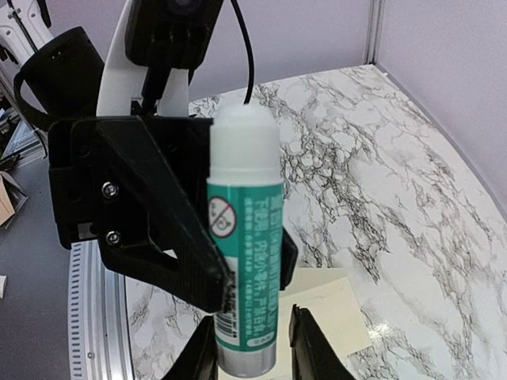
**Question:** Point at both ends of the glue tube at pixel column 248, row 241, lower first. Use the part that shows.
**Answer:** column 252, row 377 and column 245, row 104

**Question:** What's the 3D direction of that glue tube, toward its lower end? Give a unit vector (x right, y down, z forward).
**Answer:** (0.02, 0.99, 0.14)

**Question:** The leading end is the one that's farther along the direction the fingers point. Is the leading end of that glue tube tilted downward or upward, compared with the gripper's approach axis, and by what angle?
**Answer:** 72° upward

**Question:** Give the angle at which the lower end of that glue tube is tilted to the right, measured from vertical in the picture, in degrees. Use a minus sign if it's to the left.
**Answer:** 2

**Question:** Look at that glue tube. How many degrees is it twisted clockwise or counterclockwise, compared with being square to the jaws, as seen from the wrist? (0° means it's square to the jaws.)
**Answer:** 1° counterclockwise

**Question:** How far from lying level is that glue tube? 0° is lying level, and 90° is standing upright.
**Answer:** 43°

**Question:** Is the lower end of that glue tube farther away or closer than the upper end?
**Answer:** Farther away

